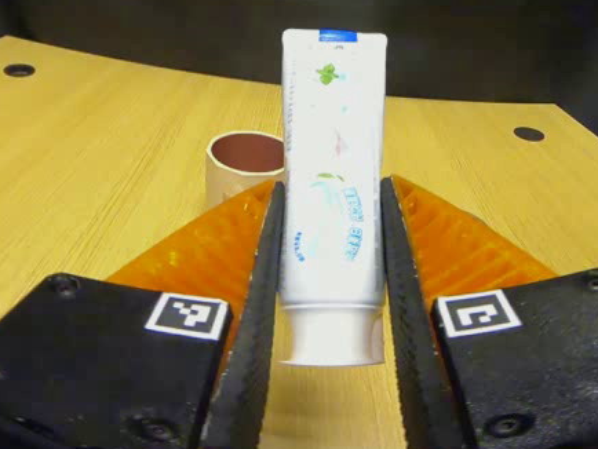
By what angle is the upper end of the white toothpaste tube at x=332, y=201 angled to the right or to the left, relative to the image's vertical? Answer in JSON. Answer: {"direction": "right", "degrees": 1}
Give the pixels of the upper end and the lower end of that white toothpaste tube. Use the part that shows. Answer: x=336, y=29 and x=329, y=367
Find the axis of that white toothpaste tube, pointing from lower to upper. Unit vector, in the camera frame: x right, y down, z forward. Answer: (0.04, -1.00, -0.03)
